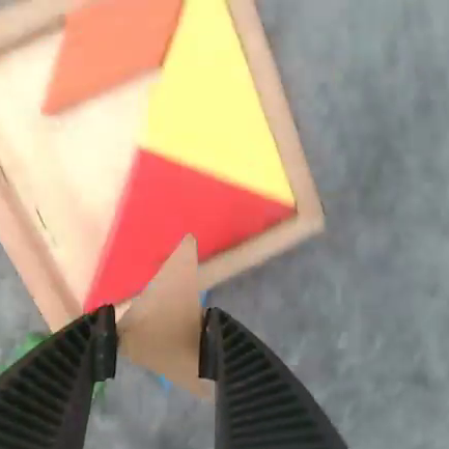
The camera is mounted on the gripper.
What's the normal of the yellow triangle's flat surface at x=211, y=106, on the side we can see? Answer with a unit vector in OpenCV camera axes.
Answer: [0.32, 0.14, -0.94]
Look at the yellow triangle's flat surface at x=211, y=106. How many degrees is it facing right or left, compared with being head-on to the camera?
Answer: 17 deg right.
